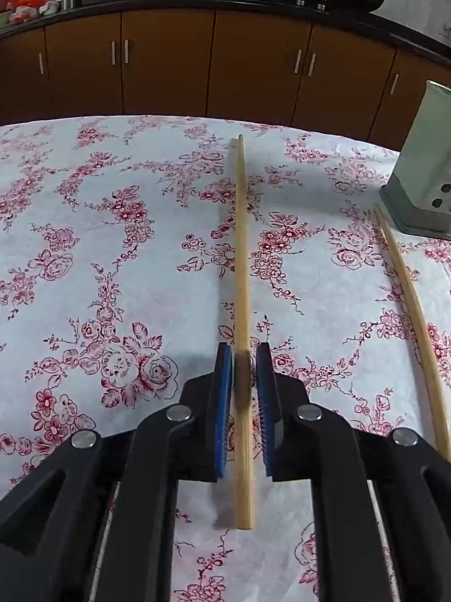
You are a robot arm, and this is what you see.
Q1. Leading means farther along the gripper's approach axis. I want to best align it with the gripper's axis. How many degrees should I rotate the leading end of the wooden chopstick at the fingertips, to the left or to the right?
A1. turn it 1° right

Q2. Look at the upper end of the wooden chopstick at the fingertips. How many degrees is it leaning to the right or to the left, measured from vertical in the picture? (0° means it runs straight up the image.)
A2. 1° left

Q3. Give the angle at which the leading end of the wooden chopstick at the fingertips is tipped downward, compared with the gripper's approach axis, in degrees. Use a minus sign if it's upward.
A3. -35

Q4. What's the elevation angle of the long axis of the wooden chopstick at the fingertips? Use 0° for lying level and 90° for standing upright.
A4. 1°

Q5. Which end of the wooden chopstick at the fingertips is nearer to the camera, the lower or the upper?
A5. lower

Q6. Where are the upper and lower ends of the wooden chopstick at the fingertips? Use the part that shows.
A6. <240, 135> and <244, 529>

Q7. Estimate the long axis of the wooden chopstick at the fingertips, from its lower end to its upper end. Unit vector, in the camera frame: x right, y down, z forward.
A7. [0.02, -0.82, 0.57]

